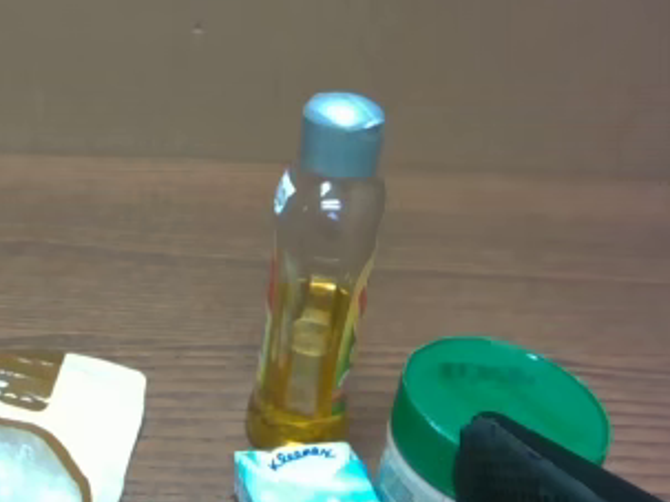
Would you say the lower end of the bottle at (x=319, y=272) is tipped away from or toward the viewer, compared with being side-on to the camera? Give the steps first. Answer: Ends: lower (x=290, y=455); upper (x=346, y=94)
Axis, upper to lower (right, down, forward): x=-0.15, y=0.92, z=0.36
Result: Away from the viewer
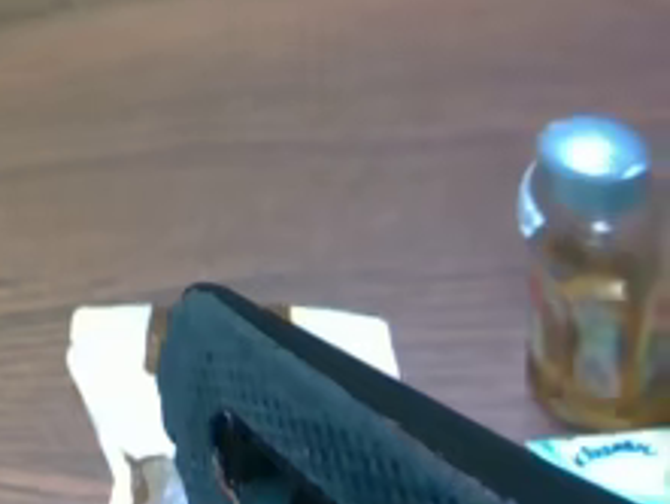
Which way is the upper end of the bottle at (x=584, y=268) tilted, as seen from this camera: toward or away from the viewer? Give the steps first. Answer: Ends: upper (x=594, y=118); lower (x=575, y=425)
Axis, lower to upper (right, down, forward): x=0.00, y=-0.68, z=-0.73
Result: Toward the viewer
